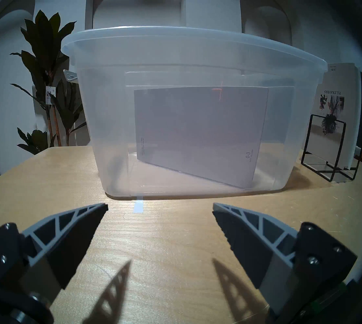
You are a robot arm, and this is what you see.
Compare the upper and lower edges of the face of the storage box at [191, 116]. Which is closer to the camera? The upper edge
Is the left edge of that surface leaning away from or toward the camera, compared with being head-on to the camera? Toward the camera
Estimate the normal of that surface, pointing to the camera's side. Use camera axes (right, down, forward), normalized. [0.17, 0.47, -0.87]
